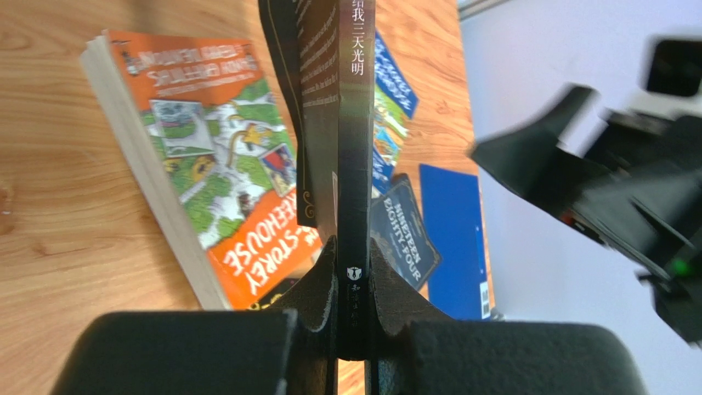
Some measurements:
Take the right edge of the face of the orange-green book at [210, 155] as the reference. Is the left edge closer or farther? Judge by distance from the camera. Closer
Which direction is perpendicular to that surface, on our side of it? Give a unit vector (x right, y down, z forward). (0.83, -0.21, -0.52)
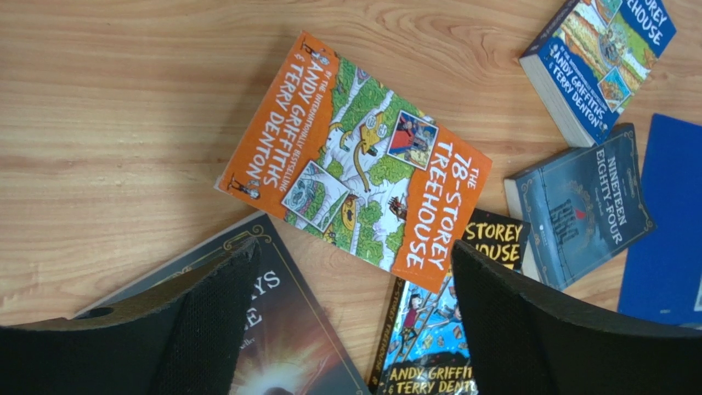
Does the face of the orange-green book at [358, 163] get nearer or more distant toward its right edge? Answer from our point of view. More distant
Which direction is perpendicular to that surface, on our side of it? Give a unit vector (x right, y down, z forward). (0.37, 0.01, -0.93)
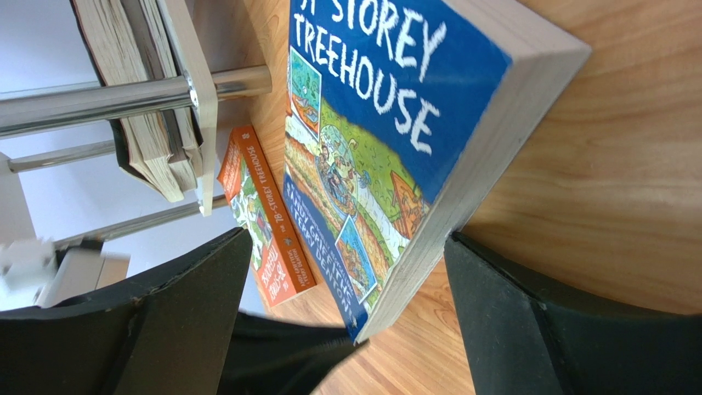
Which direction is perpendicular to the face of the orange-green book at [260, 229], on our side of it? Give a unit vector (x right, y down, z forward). (-0.82, 0.26, -0.51)
